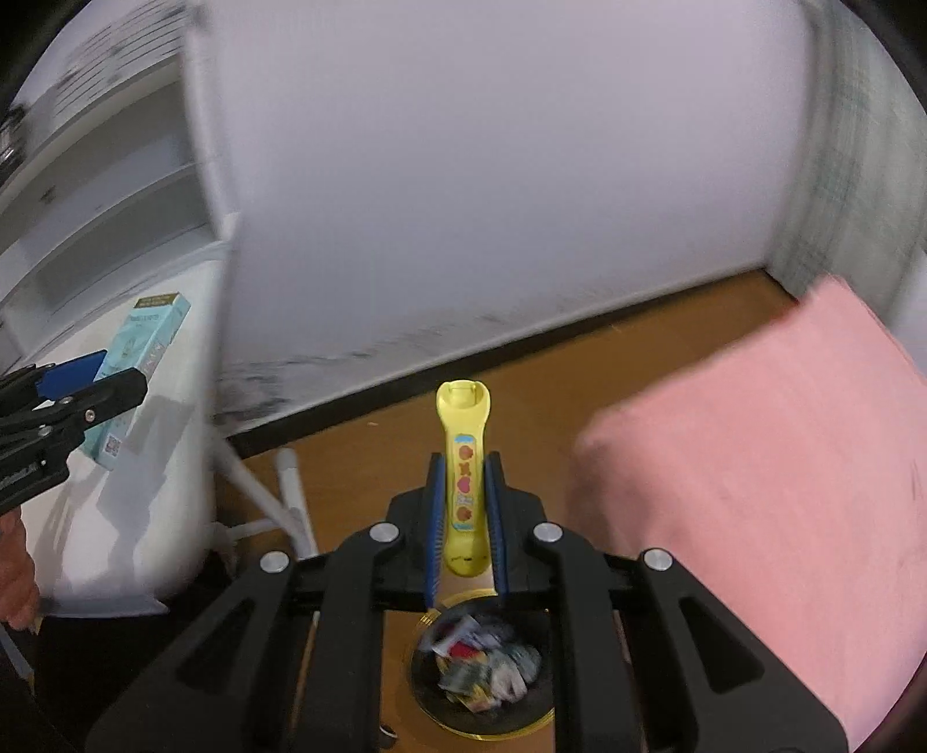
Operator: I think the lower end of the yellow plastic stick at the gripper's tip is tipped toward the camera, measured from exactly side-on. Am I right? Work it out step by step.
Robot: Ends: lower (466,576); upper (463,380)
Axis, upper to lower (right, down, forward): x=0.01, y=0.89, z=-0.46
Result: Yes.
